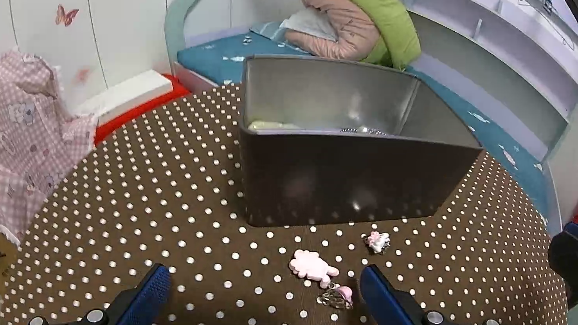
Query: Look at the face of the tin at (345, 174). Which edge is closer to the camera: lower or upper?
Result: upper
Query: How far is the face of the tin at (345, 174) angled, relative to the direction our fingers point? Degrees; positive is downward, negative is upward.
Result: 37
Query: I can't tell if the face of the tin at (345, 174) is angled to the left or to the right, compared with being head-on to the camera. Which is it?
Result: right
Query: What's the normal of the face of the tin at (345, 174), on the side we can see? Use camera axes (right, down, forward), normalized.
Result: (0.12, 0.69, -0.71)
